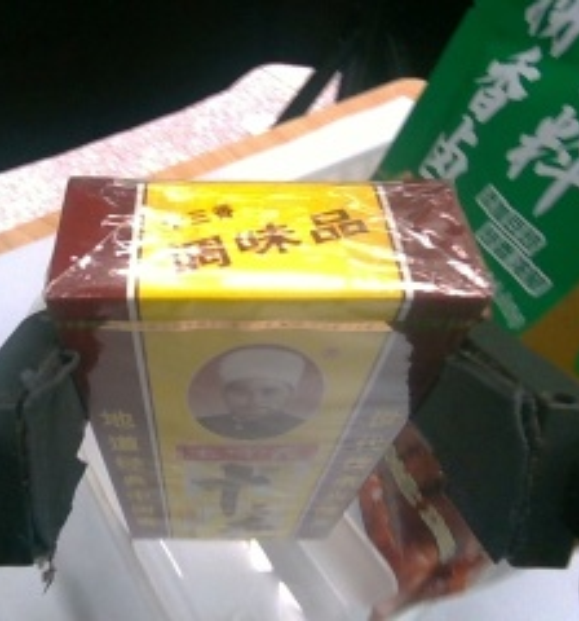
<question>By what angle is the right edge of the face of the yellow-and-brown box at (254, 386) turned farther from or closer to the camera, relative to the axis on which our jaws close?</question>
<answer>0°.</answer>
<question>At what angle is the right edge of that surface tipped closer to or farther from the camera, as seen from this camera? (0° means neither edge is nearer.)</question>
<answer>6° farther.</answer>
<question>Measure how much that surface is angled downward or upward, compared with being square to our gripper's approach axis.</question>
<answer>32° down.</answer>
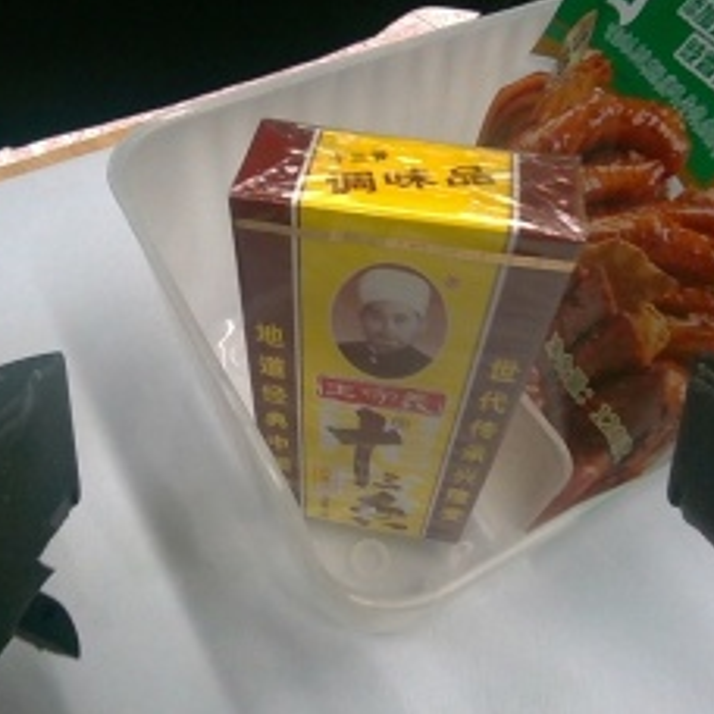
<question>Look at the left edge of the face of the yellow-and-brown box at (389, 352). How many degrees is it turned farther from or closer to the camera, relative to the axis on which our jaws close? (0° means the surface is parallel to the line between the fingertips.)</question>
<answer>11° farther.</answer>
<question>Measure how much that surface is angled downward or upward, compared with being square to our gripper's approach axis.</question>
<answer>33° down.</answer>
